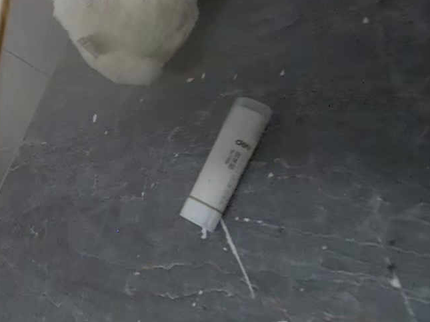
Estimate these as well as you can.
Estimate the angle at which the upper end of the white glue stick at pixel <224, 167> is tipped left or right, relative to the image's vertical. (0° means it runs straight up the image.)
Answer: Right by 26°.
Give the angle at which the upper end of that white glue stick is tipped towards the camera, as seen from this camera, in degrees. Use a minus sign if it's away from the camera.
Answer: -7
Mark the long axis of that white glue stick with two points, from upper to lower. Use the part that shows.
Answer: <256, 100> and <192, 231>
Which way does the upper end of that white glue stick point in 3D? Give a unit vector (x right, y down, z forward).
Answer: x=0.43, y=-0.90, z=0.11
